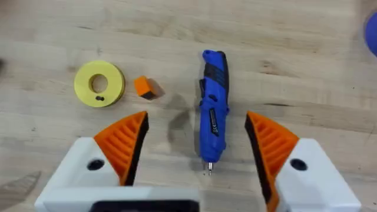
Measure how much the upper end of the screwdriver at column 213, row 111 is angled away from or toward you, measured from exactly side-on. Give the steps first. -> Ends: upper column 217, row 50; lower column 209, row 174
Axis, lower to upper (right, down, forward): x=0.08, y=-0.99, z=0.08
Result: Away from me by 4°
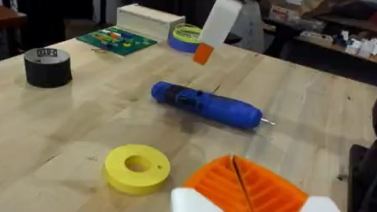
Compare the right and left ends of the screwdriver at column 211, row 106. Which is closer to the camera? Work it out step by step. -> Ends: right column 273, row 125; left column 152, row 88
Axis, left to right (right, down, forward): x=0.93, y=0.29, z=-0.24
Result: The right end
